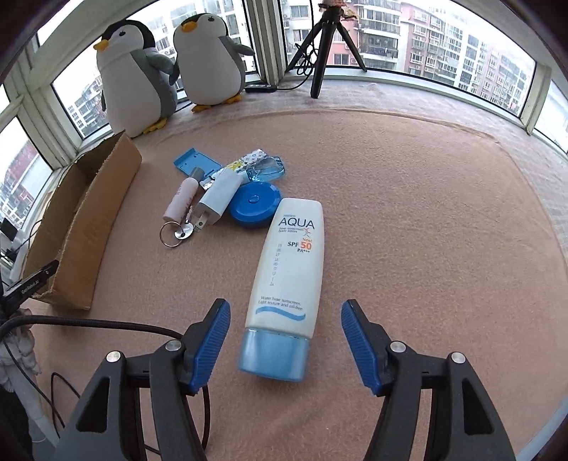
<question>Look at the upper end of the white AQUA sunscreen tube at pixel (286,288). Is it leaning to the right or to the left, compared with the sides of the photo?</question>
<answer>Right</answer>
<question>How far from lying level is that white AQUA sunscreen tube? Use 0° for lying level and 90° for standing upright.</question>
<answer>3°</answer>
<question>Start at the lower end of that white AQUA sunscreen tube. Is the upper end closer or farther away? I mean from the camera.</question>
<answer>Farther away</answer>
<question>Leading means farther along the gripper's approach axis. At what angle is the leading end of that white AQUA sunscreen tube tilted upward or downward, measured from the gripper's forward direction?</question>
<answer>44° up</answer>
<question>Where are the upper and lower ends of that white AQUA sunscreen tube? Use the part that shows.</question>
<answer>(301,198) and (269,377)</answer>
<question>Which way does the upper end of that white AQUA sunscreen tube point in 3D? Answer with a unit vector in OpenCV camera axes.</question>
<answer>[0.17, -0.81, 0.56]</answer>
